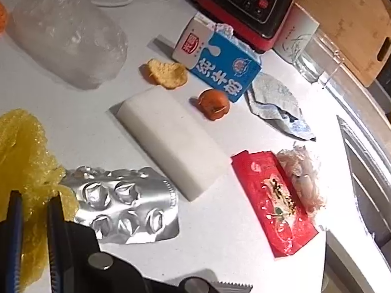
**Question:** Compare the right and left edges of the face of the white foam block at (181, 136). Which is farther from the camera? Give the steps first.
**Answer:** Normal (right, down, forward): [0.56, -0.58, -0.59]
Result: right

